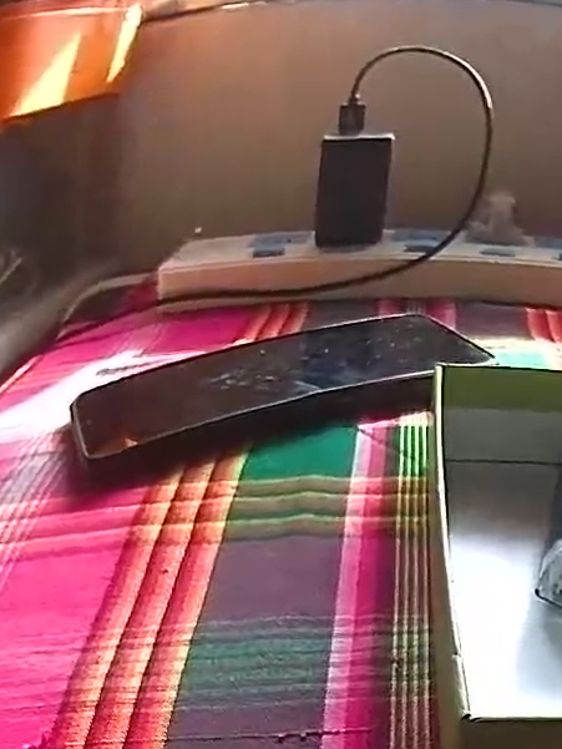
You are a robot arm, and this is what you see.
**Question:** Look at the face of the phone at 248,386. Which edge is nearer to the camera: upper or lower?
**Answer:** The lower edge

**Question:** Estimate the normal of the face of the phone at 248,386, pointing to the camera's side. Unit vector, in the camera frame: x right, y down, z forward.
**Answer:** [-0.06, -0.92, -0.38]

